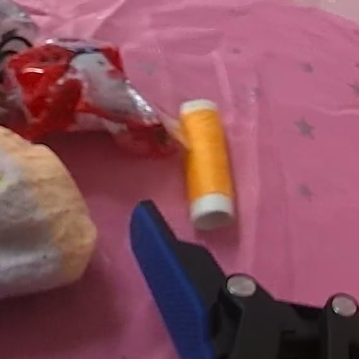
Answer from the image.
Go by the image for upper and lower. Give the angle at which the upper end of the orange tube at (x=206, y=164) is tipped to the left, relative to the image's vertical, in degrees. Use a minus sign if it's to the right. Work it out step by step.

Ends: upper (x=195, y=99); lower (x=213, y=229)
Result: 8

